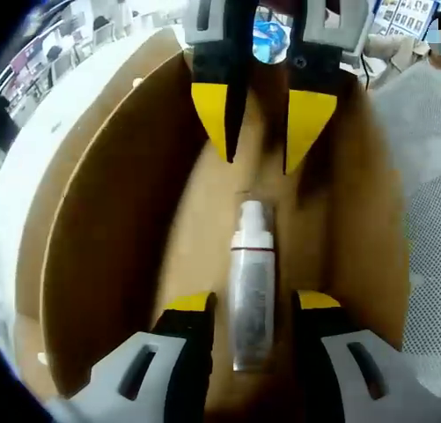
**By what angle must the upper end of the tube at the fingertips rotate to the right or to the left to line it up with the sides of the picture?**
Turn it left by 1 deg.

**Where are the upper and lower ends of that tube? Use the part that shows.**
(253,200) and (250,371)

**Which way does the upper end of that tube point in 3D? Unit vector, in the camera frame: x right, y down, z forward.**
[0.10, -0.88, 0.47]

